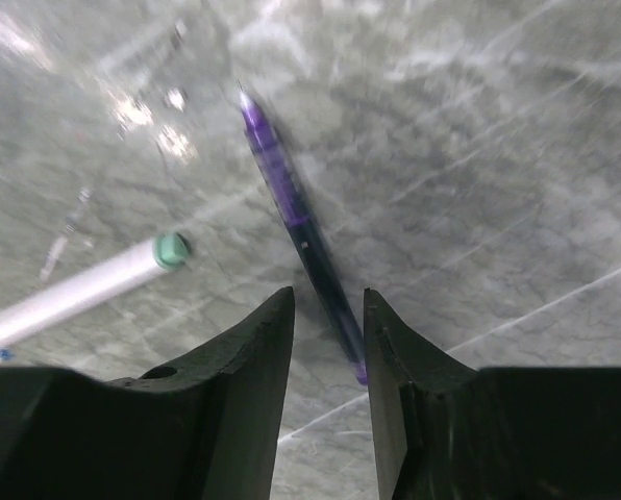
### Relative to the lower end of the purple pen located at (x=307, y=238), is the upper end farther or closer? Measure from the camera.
Closer.

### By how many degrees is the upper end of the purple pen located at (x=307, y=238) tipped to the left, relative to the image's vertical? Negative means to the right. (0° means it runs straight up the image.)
24

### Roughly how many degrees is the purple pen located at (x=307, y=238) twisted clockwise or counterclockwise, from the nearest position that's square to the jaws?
22 degrees CCW.

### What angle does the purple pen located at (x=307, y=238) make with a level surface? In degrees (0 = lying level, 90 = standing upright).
0 degrees.

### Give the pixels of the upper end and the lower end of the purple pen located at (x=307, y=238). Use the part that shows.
(x=241, y=88) and (x=370, y=382)

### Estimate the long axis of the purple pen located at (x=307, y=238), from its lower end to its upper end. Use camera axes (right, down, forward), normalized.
x=-0.37, y=-0.85, z=-0.37

